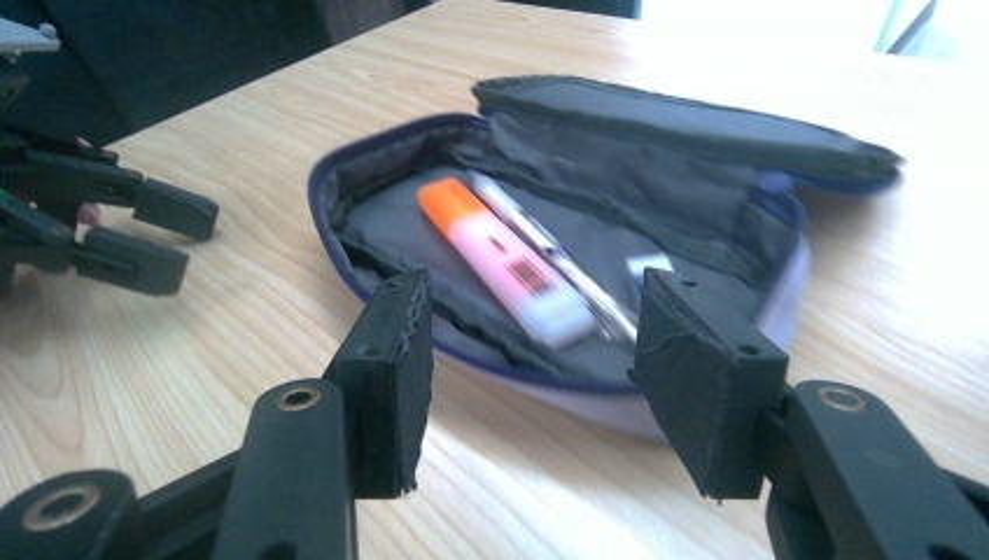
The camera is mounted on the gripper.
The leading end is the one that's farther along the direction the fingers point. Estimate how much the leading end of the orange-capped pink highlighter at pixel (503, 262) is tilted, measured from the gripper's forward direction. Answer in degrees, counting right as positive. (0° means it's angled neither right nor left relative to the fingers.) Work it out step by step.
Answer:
Ends: upper (426, 184); lower (581, 340)
Axis, lower to upper (right, down, forward): (-0.51, -0.55, 0.67)
Fingers: (-0.01, -0.31, 0.95)
Result: -32
